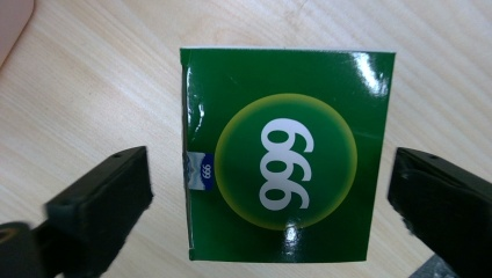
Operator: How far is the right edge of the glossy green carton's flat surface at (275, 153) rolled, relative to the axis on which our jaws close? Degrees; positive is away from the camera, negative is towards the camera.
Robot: -1
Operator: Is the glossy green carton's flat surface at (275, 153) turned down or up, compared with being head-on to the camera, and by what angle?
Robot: 16° down
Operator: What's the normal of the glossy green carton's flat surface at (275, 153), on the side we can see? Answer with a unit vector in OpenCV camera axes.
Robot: x=0.00, y=0.22, z=-0.97
